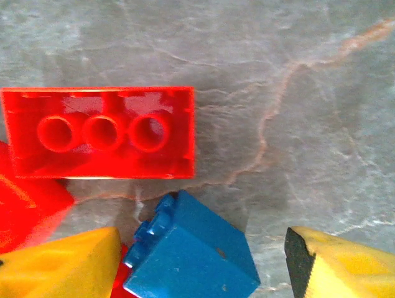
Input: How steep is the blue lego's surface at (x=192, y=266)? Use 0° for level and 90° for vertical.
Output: 2 degrees
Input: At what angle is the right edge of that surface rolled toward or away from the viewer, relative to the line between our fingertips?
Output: 3 degrees away
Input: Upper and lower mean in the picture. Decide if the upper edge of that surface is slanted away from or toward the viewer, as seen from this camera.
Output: toward
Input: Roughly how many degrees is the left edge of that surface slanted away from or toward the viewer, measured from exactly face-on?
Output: 1 degree toward
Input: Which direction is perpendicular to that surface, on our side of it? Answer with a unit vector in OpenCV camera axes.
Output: x=0.03, y=0.19, z=-0.98
